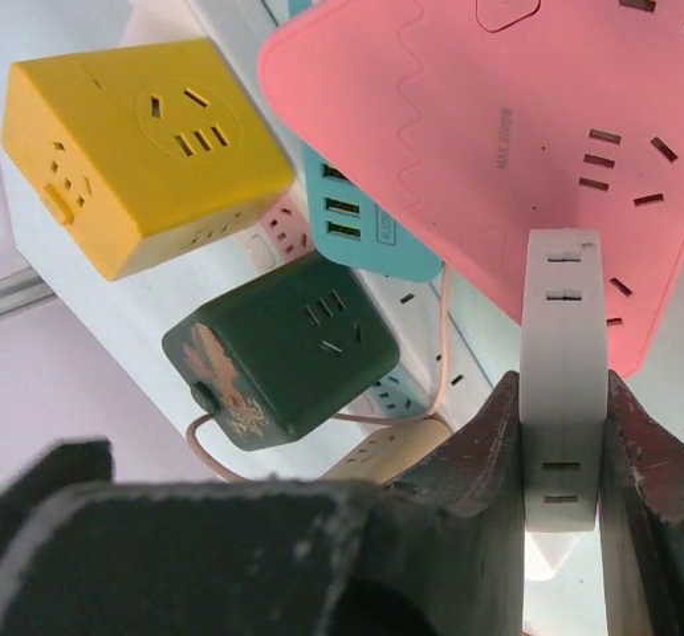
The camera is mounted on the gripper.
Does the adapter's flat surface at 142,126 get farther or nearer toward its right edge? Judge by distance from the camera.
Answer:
farther
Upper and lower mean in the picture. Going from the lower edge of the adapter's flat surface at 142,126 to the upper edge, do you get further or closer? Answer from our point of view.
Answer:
further
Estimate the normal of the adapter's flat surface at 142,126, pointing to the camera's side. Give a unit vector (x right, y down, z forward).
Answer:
(0.44, -0.25, -0.86)
